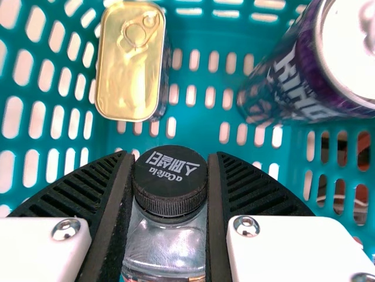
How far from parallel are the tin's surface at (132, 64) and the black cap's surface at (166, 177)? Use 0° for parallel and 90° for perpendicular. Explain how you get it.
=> Normal (right, down, forward): (-0.05, 0.03, -1.00)
Other normal: (-0.01, -0.76, -0.65)
Result: 51 deg
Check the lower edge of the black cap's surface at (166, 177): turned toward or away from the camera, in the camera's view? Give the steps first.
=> Normal (right, down, forward): (-0.01, -0.76, -0.65)
Result: Toward
